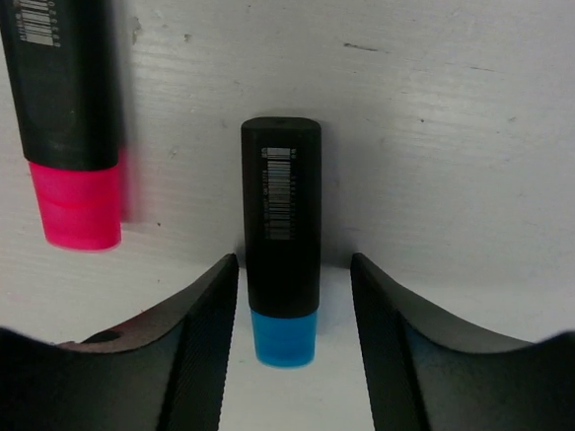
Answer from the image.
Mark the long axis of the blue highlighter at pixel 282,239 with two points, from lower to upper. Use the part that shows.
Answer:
282,367 and 282,117
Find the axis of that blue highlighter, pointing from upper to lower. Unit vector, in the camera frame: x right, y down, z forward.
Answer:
x=-0.01, y=0.85, z=0.53
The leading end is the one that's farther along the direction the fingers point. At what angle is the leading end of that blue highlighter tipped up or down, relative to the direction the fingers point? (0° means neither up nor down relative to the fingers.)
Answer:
70 degrees up
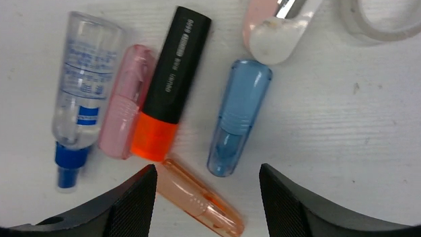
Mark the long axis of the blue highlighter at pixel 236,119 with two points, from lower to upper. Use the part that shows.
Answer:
217,176 and 256,61
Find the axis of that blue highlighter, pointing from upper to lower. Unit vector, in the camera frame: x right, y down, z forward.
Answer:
x=-0.28, y=0.90, z=0.33
